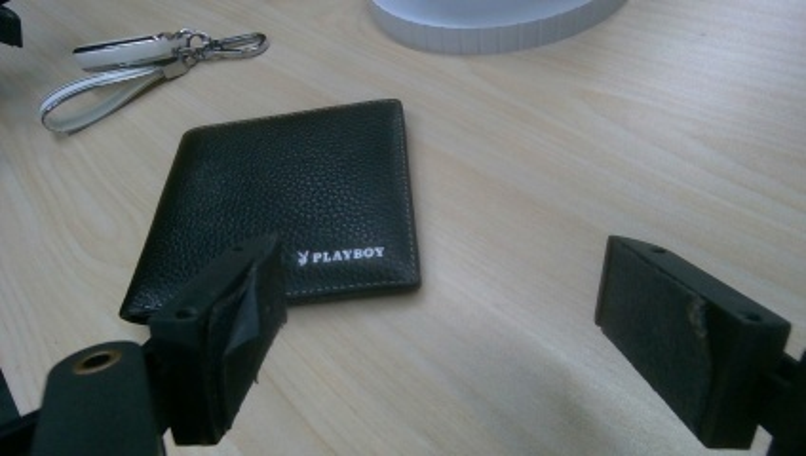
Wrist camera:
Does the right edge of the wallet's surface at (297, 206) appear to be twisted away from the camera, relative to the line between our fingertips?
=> no
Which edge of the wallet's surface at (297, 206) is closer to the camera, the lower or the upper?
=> the lower edge
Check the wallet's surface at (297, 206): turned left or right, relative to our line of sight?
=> left
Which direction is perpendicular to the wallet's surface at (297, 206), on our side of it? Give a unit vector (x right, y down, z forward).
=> x=-0.14, y=-0.54, z=-0.83
